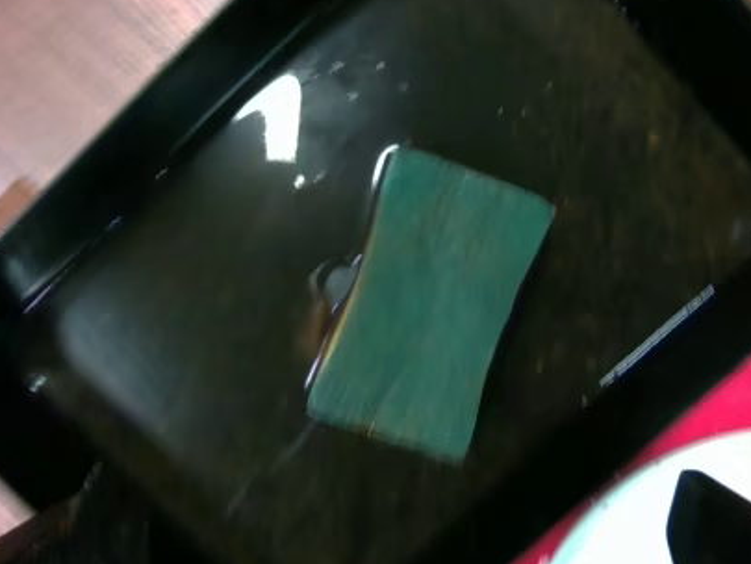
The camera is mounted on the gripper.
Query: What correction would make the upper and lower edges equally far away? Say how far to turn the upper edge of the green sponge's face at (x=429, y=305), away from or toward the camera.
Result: turn it 8° away from the camera
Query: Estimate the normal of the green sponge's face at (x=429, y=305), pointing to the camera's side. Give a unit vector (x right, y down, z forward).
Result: [-0.13, 0.10, -0.99]
